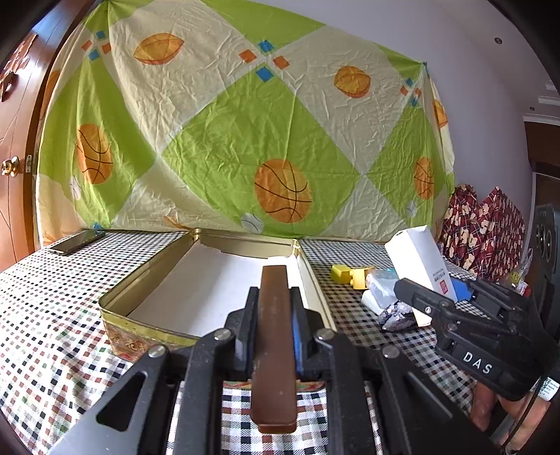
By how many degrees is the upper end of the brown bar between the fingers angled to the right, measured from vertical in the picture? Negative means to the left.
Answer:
0
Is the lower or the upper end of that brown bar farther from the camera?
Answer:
the upper end
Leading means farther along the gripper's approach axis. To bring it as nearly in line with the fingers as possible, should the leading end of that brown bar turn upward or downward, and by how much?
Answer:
turn it downward by 12 degrees
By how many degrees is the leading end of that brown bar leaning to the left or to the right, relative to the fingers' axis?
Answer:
0 degrees
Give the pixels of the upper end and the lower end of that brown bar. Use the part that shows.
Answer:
x=273, y=265 and x=274, y=433
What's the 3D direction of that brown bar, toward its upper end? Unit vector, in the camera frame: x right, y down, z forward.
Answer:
x=-0.03, y=-0.41, z=0.91
